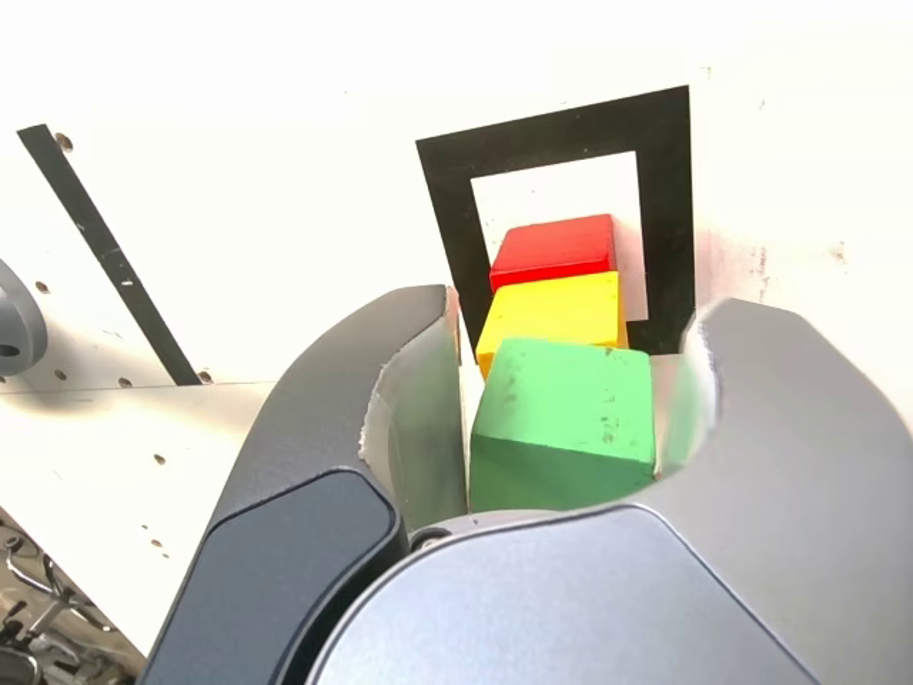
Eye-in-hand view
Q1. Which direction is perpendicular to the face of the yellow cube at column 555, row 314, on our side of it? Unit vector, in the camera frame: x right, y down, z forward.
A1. (-0.25, -0.79, -0.56)

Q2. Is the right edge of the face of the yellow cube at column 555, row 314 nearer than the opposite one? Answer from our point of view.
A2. Yes.

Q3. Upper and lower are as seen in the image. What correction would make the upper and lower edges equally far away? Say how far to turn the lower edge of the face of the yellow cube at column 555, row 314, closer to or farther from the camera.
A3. Turn it 56 degrees farther from the camera.

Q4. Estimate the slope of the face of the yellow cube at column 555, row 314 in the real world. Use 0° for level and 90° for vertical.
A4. 86 degrees.

